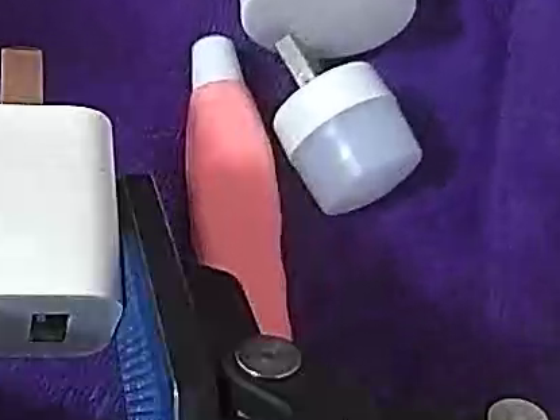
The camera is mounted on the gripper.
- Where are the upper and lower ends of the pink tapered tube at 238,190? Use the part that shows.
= 199,39 and 272,342
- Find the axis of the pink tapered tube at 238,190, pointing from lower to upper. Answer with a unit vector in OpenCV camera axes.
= x=-0.25, y=-0.92, z=0.29
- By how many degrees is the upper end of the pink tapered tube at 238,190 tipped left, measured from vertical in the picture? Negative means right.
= 13
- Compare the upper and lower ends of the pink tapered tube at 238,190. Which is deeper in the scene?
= upper
